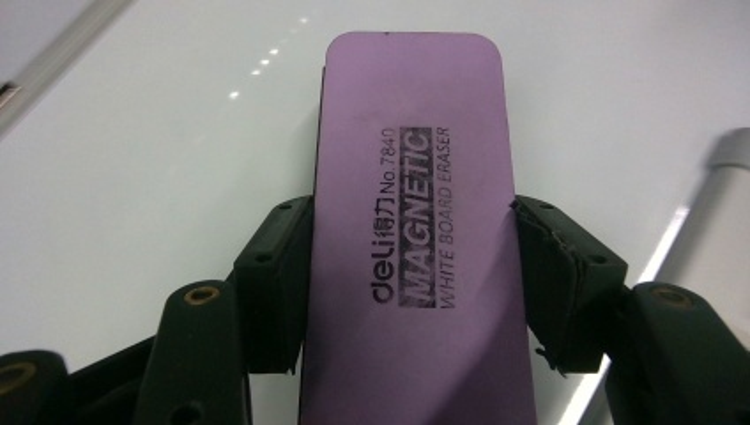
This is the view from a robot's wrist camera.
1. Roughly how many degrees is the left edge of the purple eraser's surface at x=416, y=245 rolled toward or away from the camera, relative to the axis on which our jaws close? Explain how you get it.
Normal (right, down, forward): x=-0.01, y=-0.30, z=-0.95
Line between the fingertips: x=1.00, y=0.00, z=0.00
Result: 0°
